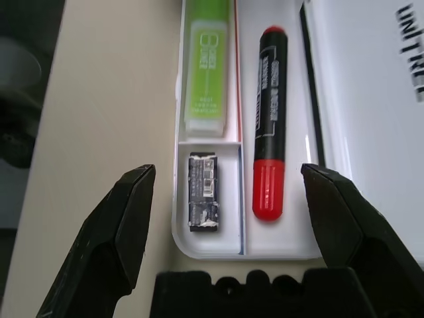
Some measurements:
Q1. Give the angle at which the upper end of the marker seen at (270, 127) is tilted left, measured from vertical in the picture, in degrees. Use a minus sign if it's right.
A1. -2

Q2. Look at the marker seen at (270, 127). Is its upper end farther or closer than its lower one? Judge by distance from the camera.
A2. Farther.

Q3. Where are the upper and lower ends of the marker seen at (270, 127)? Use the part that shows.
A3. (273, 26) and (267, 221)

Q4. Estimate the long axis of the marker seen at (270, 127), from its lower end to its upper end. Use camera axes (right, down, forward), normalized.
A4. [0.09, -0.97, 0.24]

